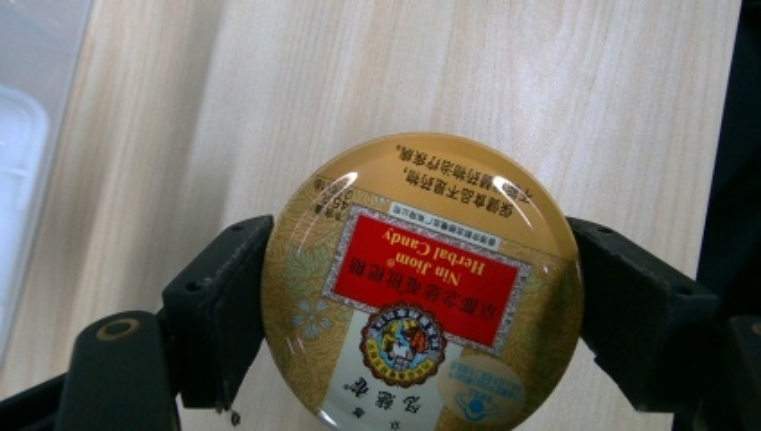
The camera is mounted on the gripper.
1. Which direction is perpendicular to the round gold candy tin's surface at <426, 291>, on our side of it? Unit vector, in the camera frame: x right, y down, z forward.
[-0.03, 0.00, -1.00]
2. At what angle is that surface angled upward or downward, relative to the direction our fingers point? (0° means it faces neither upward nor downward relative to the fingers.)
18° up
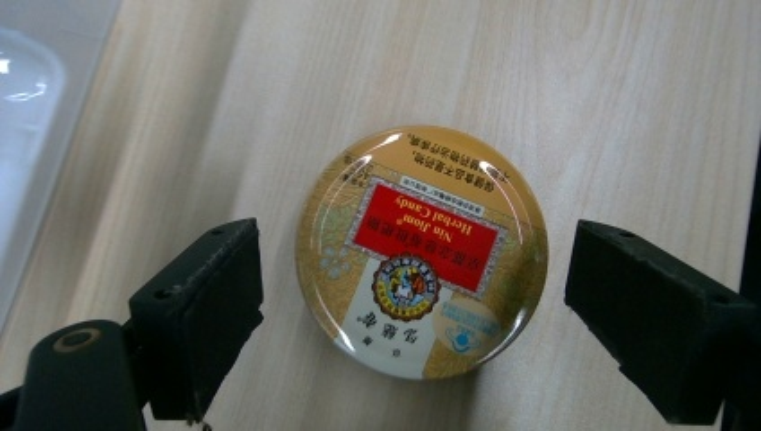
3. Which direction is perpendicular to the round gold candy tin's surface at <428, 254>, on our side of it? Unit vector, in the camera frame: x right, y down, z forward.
[0.00, -0.11, -0.99]
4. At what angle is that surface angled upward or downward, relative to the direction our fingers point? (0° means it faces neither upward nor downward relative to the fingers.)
24° up
